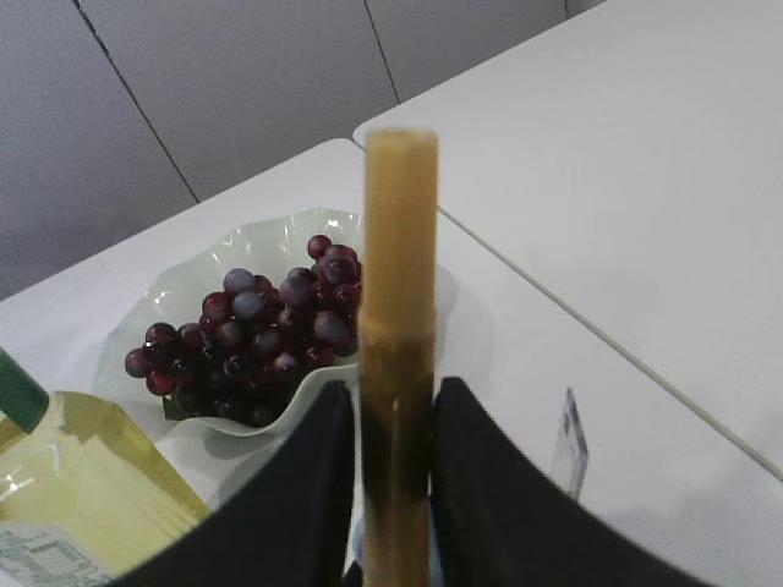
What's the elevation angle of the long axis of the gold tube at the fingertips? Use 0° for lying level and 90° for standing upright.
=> 65 degrees
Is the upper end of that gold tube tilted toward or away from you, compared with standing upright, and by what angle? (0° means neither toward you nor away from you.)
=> 12 degrees away
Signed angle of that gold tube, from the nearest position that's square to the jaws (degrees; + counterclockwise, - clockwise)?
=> 0
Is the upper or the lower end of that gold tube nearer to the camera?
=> Upper
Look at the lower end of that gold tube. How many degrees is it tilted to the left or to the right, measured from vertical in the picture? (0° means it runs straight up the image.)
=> 1 degree left
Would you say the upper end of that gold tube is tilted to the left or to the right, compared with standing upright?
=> Right
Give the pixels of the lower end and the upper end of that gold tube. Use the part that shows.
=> x=392, y=586 and x=399, y=131
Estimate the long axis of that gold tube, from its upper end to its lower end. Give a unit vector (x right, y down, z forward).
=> (-0.01, 0.93, 0.36)
